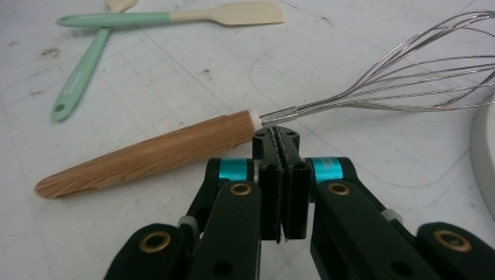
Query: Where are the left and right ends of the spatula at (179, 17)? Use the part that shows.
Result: (56, 20) and (283, 15)
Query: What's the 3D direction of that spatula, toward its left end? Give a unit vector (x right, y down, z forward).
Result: x=-1.00, y=0.04, z=-0.04
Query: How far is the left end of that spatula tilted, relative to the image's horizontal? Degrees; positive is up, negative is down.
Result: -1
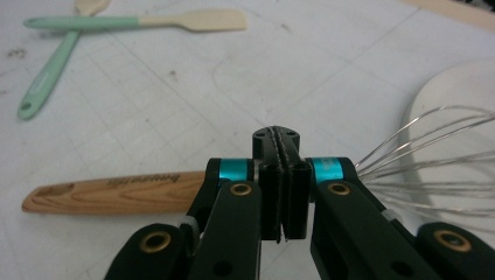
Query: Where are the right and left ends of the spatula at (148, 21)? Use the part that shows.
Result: (245, 19) and (24, 23)
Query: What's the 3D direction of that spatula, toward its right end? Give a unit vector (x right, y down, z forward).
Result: x=0.99, y=-0.08, z=0.14
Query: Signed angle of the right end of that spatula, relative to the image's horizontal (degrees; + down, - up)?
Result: -1
